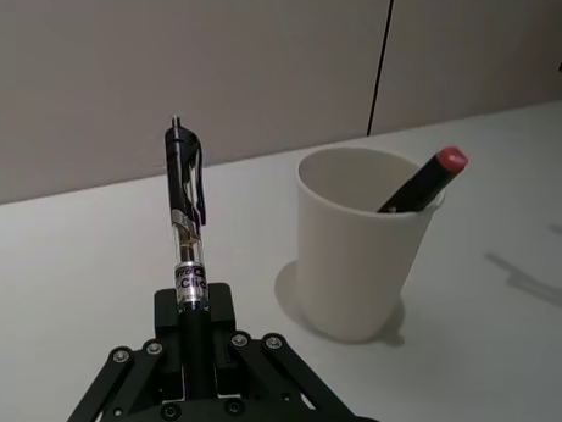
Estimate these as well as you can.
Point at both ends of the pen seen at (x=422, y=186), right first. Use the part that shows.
(x=464, y=154) and (x=383, y=216)

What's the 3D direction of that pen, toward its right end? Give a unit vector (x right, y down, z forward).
[0.48, -0.50, -0.72]

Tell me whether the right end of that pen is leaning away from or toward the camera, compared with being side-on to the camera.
Toward.

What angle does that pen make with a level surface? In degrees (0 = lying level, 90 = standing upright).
60 degrees.

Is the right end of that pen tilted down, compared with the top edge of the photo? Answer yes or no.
No.

